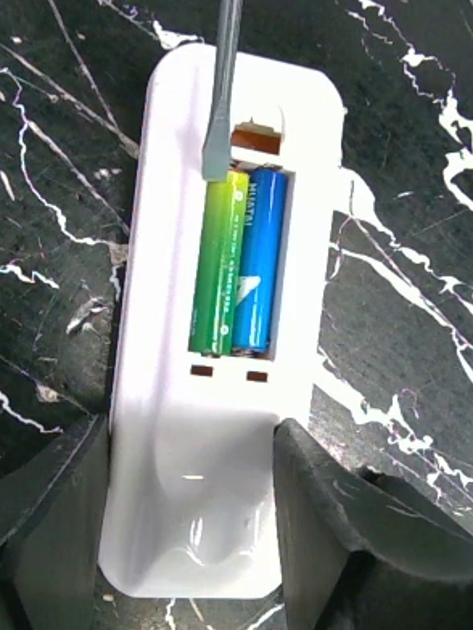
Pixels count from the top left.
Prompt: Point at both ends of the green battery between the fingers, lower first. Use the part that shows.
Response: (x=208, y=353) and (x=228, y=170)

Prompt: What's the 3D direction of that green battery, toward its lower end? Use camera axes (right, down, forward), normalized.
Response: (-0.11, 0.99, -0.03)

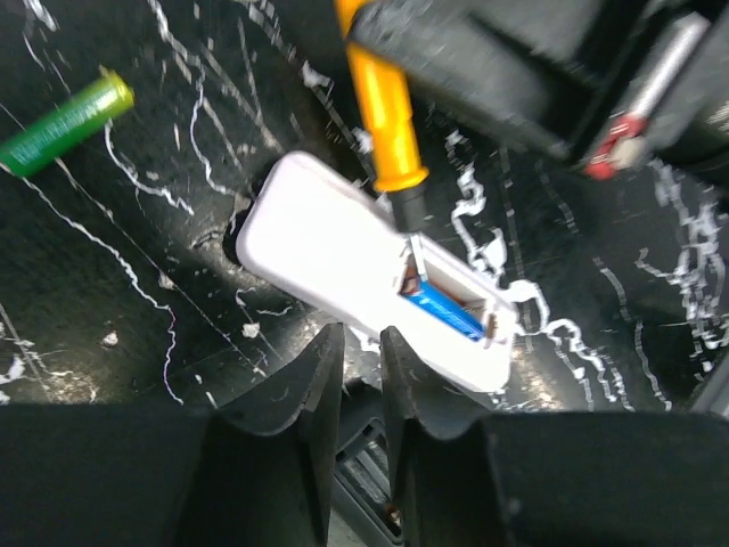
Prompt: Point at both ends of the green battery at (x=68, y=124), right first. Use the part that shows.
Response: (x=126, y=84) and (x=6, y=168)

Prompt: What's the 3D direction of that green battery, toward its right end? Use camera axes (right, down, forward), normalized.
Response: (0.70, -0.68, 0.23)

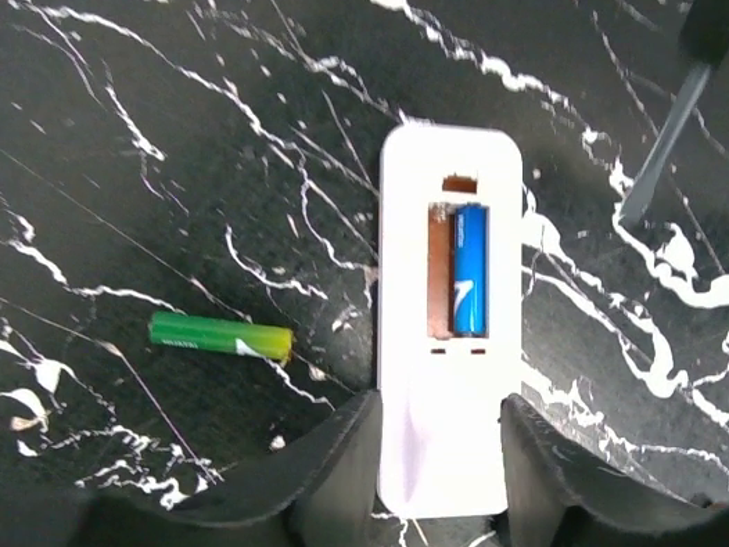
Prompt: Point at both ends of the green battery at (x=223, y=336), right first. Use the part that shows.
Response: (x=293, y=345) and (x=148, y=327)

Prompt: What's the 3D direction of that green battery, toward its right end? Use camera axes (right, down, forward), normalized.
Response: (0.99, 0.14, -0.04)

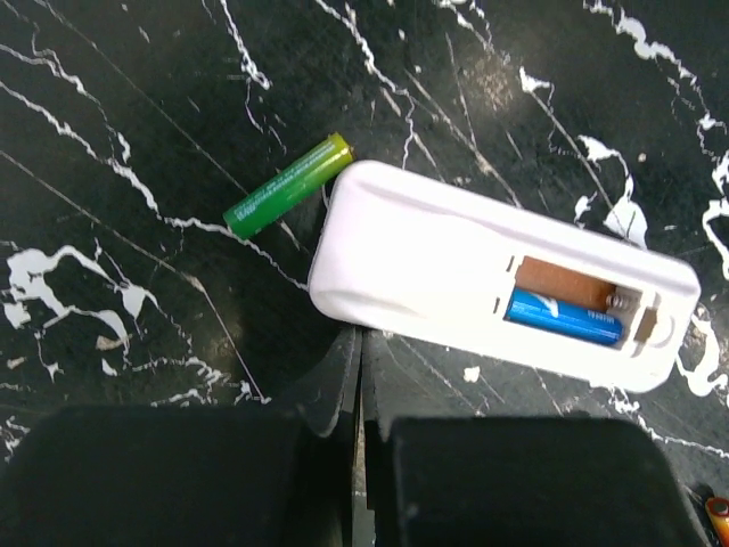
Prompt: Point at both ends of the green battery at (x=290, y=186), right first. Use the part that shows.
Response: (x=348, y=144) and (x=231, y=230)

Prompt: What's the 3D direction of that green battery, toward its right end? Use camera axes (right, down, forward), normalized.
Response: (0.82, -0.57, -0.10)

